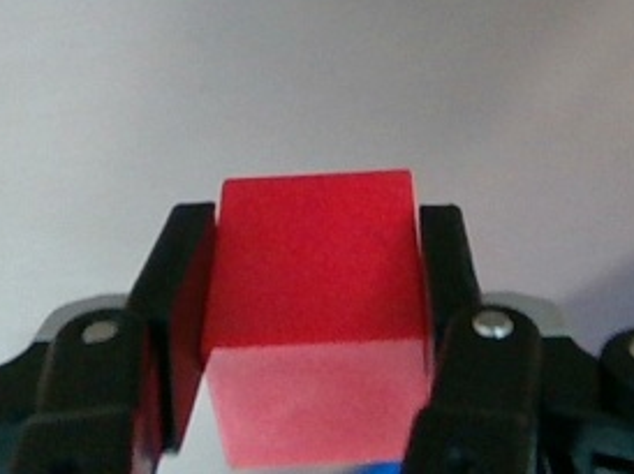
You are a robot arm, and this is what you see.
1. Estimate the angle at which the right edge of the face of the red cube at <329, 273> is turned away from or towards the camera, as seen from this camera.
5 deg towards the camera
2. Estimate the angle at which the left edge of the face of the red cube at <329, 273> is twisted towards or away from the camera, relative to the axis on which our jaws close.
1 deg away from the camera
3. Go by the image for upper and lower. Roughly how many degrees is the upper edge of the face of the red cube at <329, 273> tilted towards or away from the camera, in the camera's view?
42 deg away from the camera
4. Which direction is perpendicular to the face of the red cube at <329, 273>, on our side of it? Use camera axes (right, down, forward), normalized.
[-0.07, -0.69, -0.72]
